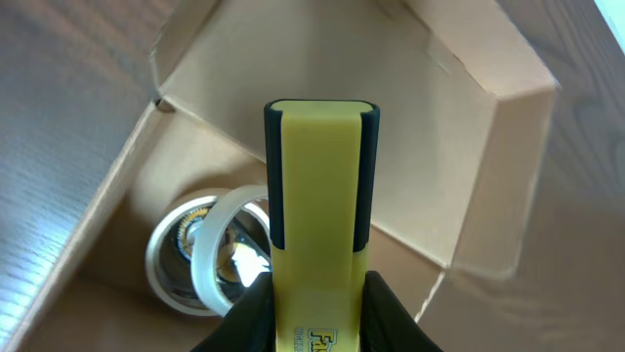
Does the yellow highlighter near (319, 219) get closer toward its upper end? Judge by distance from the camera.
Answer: yep
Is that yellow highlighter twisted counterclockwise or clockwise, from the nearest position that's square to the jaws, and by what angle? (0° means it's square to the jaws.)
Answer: counterclockwise by 2 deg
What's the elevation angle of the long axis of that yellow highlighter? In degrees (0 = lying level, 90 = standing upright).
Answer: 6 deg
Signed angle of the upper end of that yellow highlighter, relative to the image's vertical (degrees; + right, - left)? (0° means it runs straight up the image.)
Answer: -1
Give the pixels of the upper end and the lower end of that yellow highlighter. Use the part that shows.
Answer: (317, 100) and (322, 351)
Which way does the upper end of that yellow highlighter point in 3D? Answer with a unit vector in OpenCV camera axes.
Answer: [-0.02, -0.95, -0.32]
